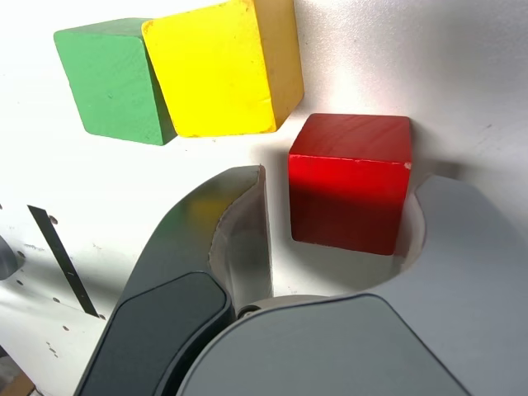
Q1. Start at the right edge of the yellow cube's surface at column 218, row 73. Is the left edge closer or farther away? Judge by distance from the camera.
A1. farther away

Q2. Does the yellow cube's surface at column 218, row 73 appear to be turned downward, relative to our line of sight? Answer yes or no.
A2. yes

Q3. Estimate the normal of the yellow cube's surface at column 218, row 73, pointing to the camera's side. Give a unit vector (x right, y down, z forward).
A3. [-0.31, 0.55, -0.78]

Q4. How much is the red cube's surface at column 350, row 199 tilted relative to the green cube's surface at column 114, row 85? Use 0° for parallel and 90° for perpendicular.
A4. 3°

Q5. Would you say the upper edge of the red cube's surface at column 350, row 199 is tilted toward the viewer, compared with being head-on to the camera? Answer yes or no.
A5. yes

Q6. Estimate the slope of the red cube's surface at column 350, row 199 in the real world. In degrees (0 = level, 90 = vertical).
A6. 5°

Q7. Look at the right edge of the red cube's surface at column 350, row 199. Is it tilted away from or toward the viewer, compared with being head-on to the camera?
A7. toward

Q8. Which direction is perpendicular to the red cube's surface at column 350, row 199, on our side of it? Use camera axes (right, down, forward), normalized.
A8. [-0.36, 0.49, -0.80]

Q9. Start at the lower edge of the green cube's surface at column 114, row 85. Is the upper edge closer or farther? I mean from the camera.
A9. closer

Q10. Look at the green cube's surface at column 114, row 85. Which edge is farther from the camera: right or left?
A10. left

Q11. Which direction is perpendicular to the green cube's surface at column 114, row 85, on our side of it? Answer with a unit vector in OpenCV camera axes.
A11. [-0.32, 0.53, -0.78]

